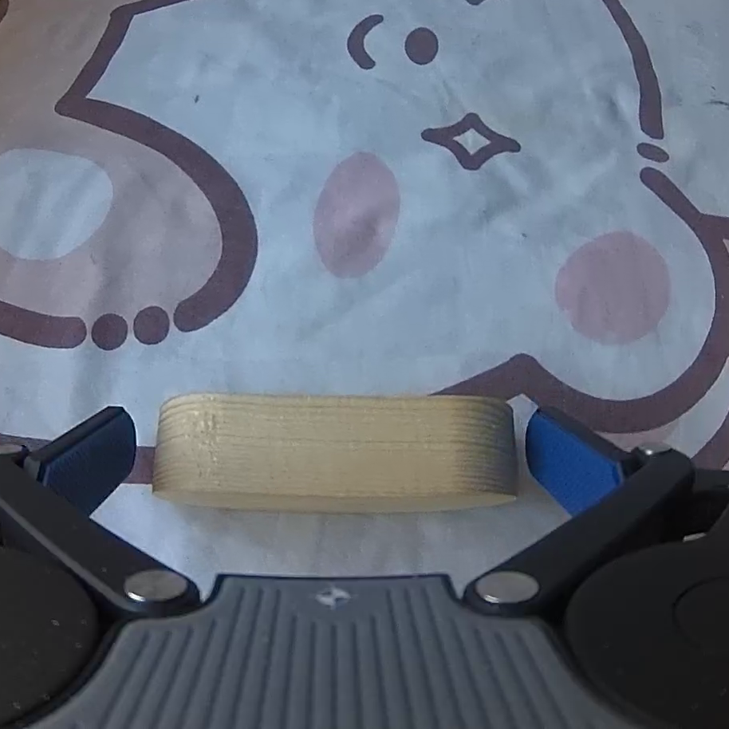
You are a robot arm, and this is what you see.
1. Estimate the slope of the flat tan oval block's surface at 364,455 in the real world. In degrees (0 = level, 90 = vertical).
3°.
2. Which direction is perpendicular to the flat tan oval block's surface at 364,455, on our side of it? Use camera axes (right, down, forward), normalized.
[0.03, -0.27, -0.96]
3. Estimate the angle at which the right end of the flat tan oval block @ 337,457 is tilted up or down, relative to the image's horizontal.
Down by 1°.
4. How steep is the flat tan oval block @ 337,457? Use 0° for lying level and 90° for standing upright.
3°.
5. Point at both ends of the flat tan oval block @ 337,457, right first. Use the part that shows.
522,455 and 154,448
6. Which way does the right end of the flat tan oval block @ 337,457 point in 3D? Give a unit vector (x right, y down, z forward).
[1.00, 0.01, 0.02]
